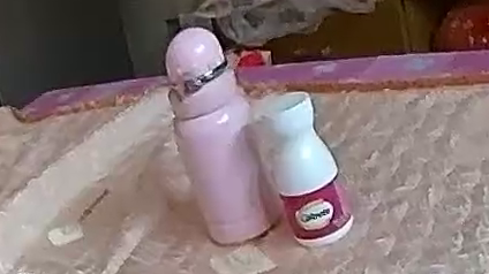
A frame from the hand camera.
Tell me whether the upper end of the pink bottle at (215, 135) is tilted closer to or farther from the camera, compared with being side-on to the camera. closer
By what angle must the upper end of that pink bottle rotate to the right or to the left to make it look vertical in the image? turn it 14 degrees right
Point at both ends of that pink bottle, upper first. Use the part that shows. (191, 27) and (246, 241)
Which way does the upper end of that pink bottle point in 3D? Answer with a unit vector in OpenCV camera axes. x=-0.26, y=-0.94, z=-0.24
